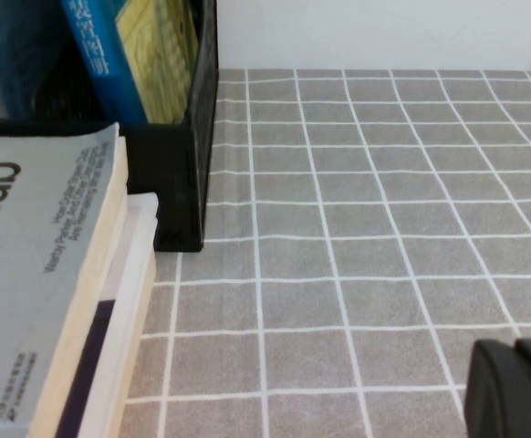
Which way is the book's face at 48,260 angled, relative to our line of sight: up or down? Up
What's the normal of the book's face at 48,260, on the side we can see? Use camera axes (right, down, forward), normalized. (0.01, -0.76, -0.65)
